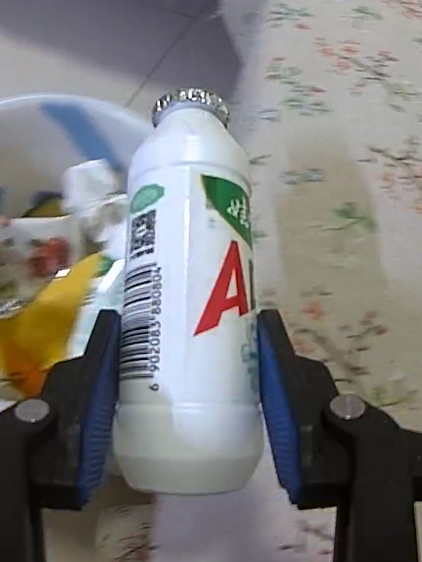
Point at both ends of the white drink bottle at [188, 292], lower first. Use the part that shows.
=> [186, 493] and [190, 89]
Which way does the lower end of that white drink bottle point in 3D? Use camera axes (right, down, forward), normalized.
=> (0.01, 0.95, -0.31)
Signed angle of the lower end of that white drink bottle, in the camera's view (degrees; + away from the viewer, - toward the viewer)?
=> -20
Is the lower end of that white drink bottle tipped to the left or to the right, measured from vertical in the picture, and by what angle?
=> 0°
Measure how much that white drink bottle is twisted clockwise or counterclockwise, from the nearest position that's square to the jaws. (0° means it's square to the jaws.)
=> 1° clockwise
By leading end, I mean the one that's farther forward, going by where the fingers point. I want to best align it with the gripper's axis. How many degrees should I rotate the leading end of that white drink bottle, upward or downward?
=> Turn it 48° downward
